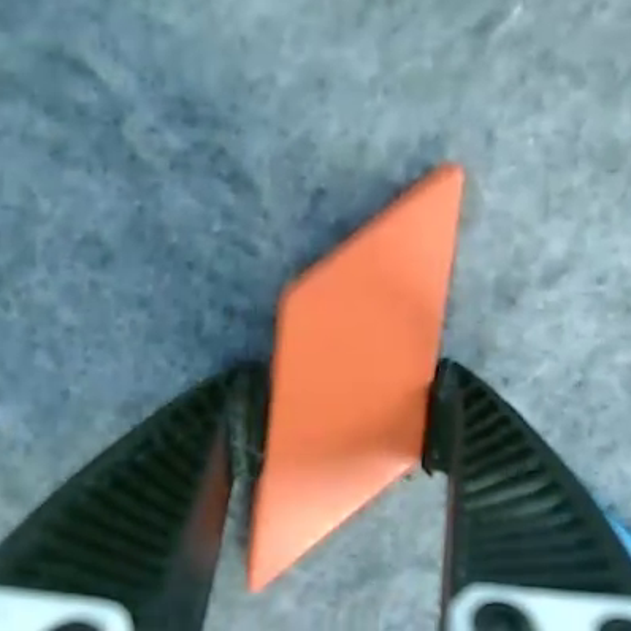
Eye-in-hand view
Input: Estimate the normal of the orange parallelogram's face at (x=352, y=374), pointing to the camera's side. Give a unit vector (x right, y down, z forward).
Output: (0.14, 0.24, -0.96)
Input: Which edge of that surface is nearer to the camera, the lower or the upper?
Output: The upper edge.
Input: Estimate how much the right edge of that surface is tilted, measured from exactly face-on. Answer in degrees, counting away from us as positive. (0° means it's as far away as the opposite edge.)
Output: 12
